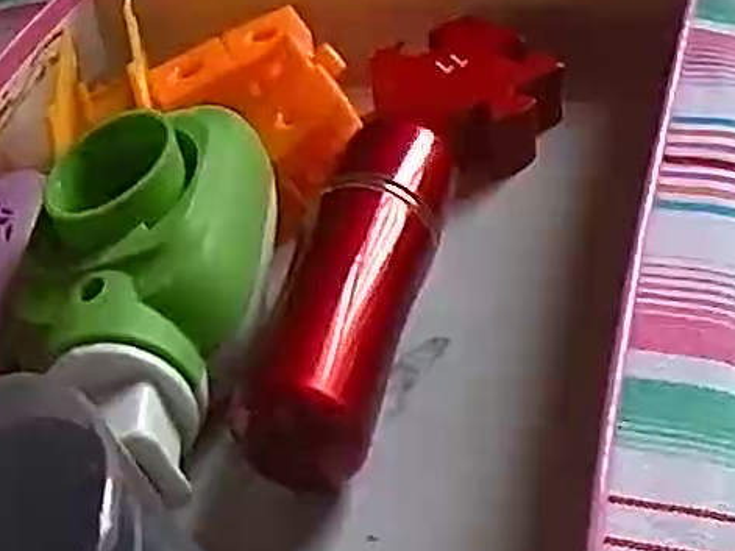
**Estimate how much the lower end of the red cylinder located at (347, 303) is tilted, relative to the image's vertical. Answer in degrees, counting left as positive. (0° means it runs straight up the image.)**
19

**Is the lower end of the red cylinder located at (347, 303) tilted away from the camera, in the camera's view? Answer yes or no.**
no

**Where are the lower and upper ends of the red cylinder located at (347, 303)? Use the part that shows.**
(294, 488) and (417, 123)

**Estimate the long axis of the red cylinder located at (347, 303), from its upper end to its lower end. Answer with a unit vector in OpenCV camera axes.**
(-0.27, 0.76, -0.59)

